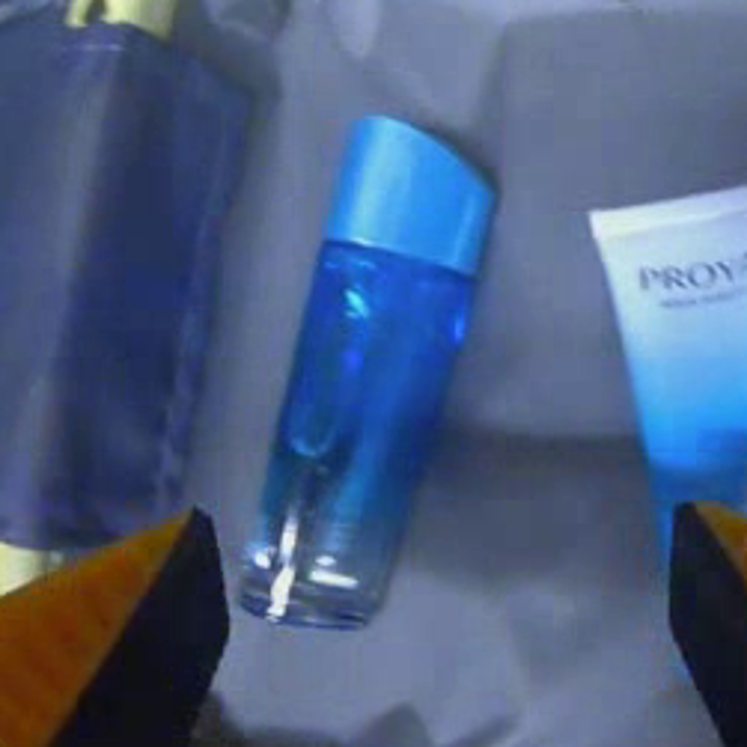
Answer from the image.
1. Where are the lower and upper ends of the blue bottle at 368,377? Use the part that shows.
295,625 and 441,127
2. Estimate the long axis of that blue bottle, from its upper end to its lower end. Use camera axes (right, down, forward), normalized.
x=-0.25, y=0.97, z=0.04
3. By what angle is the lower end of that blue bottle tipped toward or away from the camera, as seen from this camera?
away from the camera by 3°
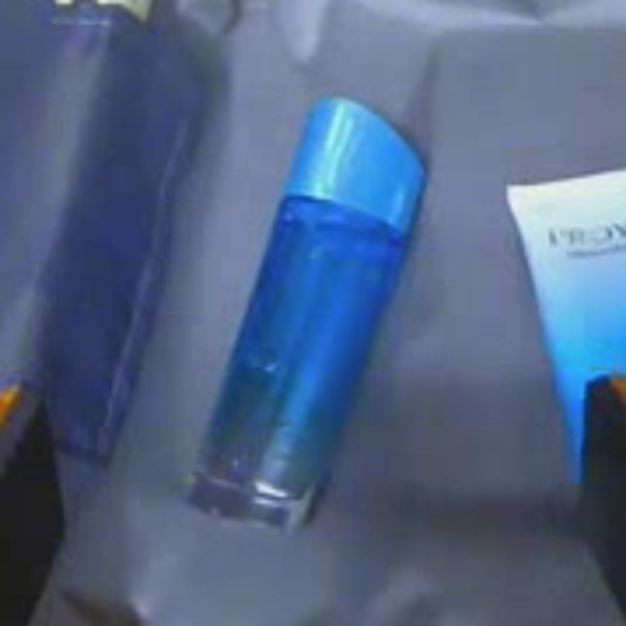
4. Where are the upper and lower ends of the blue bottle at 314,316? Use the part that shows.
381,108 and 242,521
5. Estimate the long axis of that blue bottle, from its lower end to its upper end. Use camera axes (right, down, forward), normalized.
x=0.27, y=-0.95, z=0.16
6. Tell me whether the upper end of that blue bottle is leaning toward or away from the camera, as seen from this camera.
away from the camera
